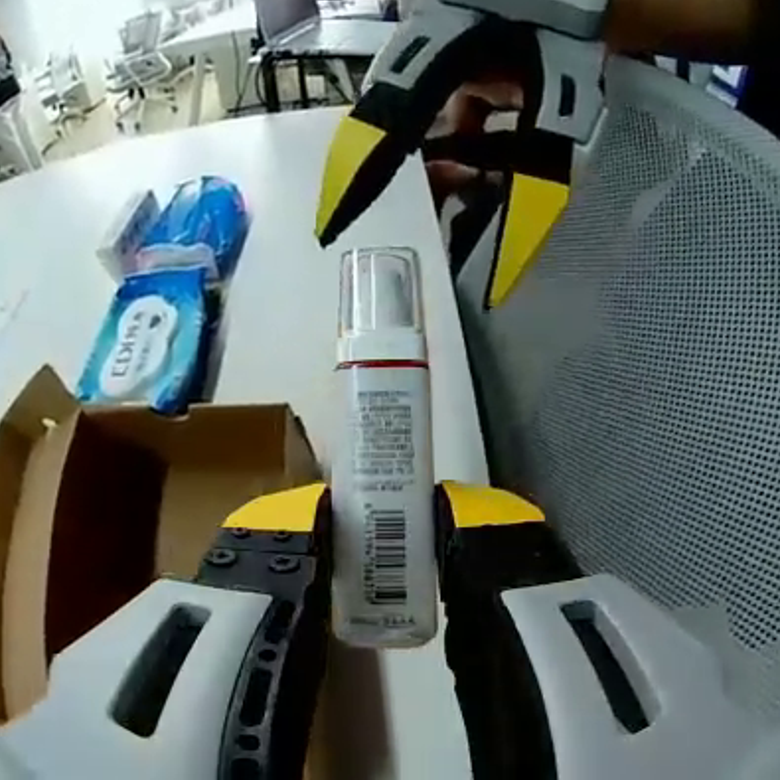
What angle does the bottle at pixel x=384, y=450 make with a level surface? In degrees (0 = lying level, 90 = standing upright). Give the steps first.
Ends: lower x=389, y=648; upper x=380, y=247
Axis, upper to lower (right, down, forward): [0.03, 0.97, -0.24]
Up: [-0.02, -0.51, -0.86]
Result: 16°
